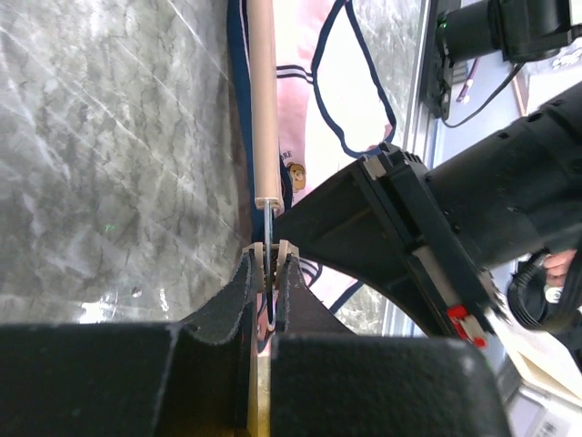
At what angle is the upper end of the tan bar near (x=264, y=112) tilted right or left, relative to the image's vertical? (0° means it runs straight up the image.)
Left by 2°.
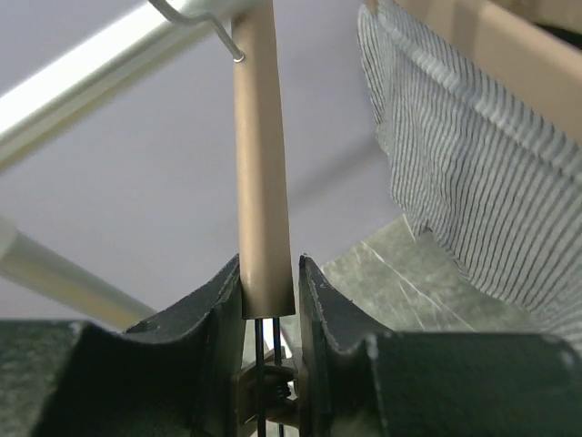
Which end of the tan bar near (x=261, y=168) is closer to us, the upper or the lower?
Lower.
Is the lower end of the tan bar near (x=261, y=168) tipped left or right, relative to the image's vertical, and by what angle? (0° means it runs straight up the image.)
Right by 3°.
